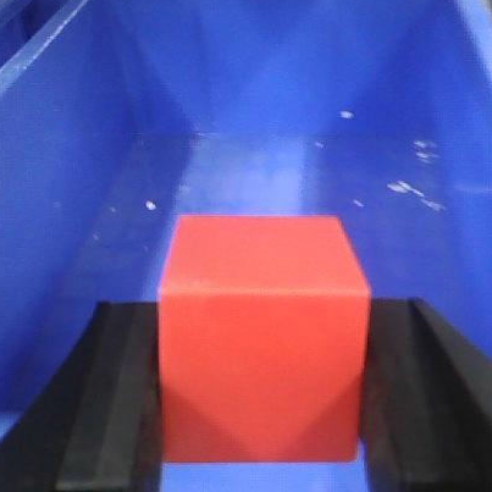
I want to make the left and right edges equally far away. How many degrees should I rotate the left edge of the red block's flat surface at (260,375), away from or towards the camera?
turn it away from the camera by 5 degrees
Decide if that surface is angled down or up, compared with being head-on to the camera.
down
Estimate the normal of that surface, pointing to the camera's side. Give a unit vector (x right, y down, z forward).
[0.04, 0.47, -0.88]
